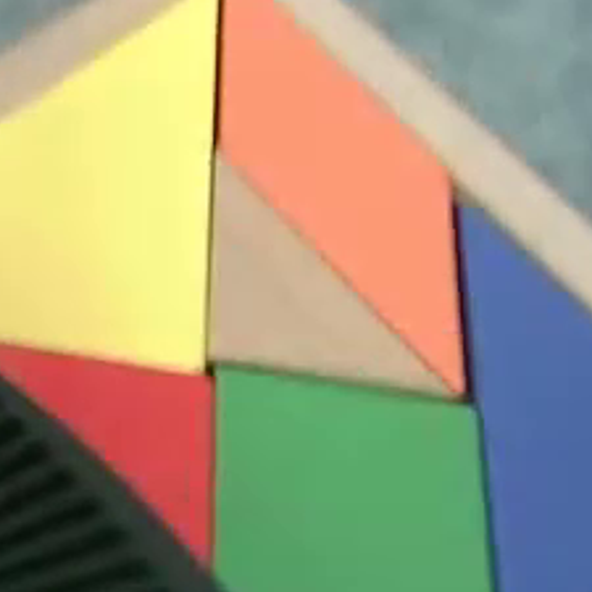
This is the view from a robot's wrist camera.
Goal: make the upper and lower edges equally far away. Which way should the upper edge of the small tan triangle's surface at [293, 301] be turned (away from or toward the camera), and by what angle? Turn it 20 degrees toward the camera
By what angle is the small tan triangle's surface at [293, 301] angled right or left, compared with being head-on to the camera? 22 degrees right
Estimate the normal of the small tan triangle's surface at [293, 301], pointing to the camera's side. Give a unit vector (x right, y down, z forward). (0.36, -0.32, -0.88)
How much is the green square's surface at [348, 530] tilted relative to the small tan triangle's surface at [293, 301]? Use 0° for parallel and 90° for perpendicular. 2 degrees
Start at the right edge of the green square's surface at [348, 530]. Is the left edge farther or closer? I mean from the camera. Closer
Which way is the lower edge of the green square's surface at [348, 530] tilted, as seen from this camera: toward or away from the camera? Toward the camera
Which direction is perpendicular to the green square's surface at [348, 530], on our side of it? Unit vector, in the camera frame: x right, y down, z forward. (0.33, -0.32, -0.89)
